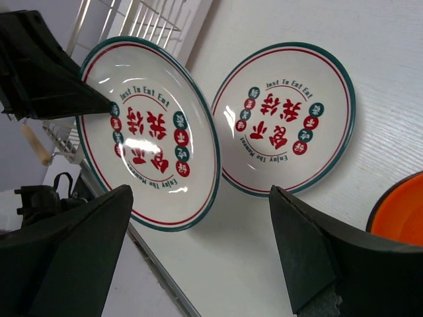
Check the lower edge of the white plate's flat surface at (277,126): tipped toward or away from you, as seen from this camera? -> Toward me.
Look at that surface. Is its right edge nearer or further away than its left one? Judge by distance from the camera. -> Nearer.
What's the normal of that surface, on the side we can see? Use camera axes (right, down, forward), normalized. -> (-0.62, -0.13, -0.78)
